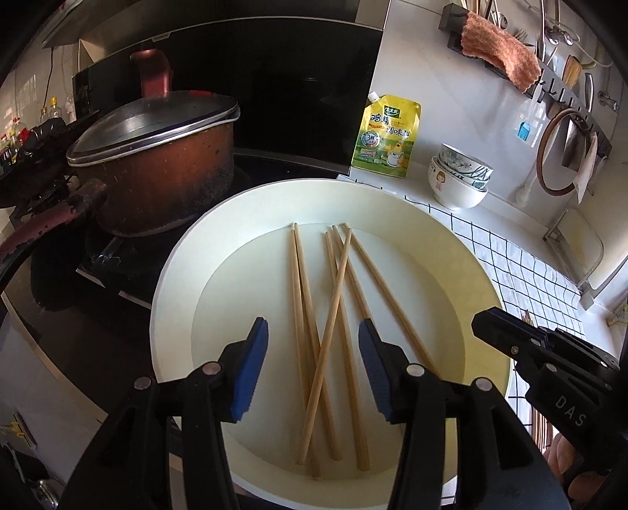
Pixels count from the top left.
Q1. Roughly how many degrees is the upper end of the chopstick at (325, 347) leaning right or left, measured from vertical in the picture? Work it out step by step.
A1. Ends: upper (348, 228); lower (297, 463)
Result: Right by 12°.

